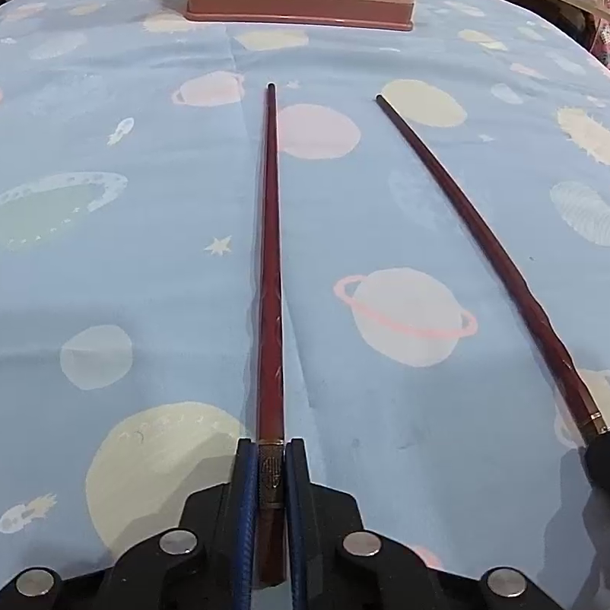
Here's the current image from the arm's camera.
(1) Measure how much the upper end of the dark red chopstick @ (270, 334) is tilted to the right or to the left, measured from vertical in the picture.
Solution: 0 deg.
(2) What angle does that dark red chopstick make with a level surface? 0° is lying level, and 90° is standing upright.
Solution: 1 deg.
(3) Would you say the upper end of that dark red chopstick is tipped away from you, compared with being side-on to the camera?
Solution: Yep.
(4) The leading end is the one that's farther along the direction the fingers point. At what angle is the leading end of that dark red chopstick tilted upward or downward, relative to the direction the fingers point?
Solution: Up by 42 deg.
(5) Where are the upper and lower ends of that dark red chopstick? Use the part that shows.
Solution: (270, 83) and (270, 584)
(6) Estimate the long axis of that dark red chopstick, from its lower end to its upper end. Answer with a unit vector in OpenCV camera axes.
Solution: [-0.04, -0.81, 0.59]
